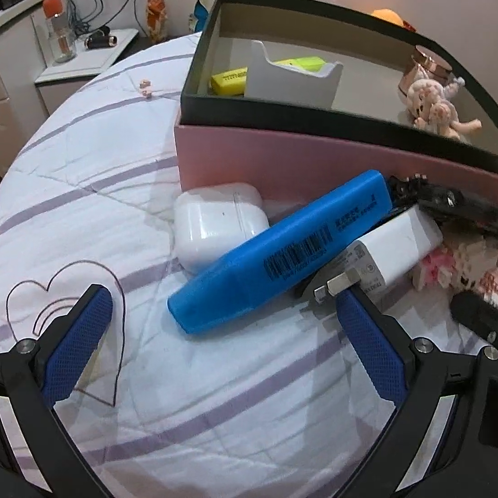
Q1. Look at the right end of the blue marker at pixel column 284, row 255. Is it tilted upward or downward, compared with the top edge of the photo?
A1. Up

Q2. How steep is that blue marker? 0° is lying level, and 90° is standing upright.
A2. 17°

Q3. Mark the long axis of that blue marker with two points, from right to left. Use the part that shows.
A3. column 386, row 181 and column 175, row 321

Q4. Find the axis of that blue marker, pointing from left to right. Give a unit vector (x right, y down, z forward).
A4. x=0.84, y=-0.54, z=0.04

